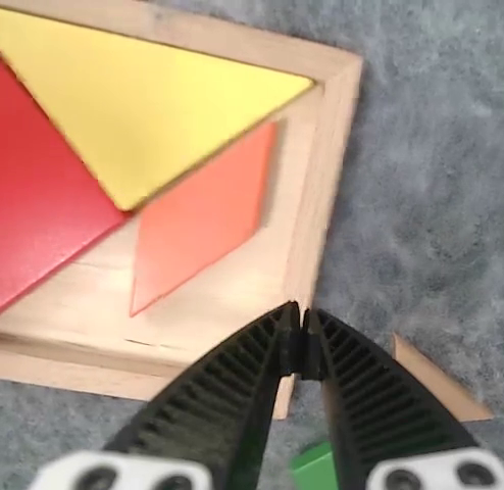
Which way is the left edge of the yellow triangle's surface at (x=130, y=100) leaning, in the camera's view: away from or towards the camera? Away.
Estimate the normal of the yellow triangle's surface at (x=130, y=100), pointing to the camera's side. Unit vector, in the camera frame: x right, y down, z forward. (-0.11, 0.14, -0.98)
